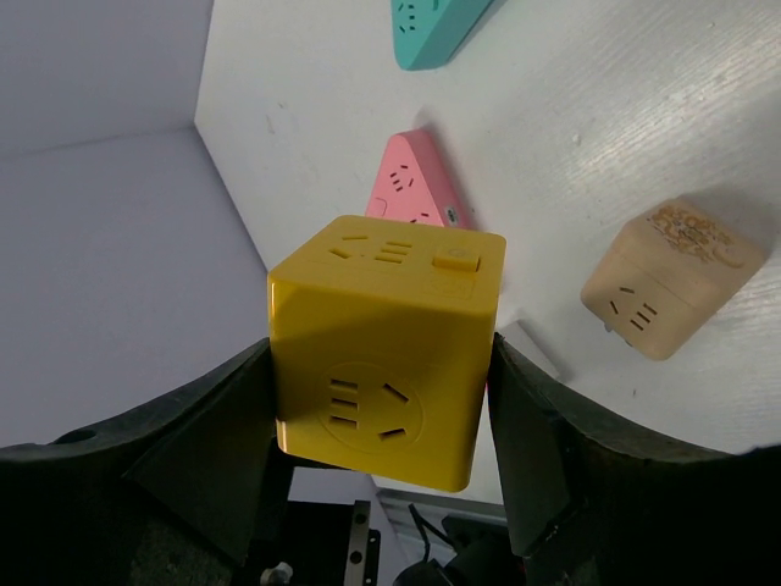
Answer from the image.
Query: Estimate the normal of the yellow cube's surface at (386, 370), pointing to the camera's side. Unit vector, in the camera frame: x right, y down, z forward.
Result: x=-0.25, y=0.41, z=-0.88
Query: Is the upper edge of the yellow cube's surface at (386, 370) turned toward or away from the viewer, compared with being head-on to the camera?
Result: Toward
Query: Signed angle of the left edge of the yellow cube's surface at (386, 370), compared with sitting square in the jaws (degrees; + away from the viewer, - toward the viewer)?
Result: 13
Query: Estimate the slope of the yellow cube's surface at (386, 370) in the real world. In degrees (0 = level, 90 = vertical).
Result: 37 degrees
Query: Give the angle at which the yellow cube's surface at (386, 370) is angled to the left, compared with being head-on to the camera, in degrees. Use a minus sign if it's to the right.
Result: 18
